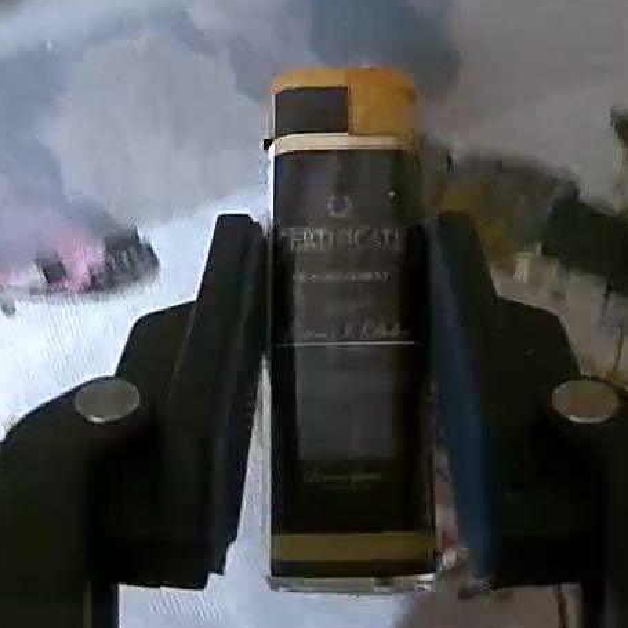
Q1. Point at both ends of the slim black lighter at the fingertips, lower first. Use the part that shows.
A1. x=352, y=589 and x=339, y=67

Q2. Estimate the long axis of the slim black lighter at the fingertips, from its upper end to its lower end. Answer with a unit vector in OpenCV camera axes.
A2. [0.01, 0.98, -0.20]

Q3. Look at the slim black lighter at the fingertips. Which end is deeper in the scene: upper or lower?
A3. upper

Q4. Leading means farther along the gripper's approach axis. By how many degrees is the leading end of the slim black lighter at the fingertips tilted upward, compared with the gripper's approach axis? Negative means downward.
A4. 44

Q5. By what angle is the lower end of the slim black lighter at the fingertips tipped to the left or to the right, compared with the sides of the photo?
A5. right by 1 degree

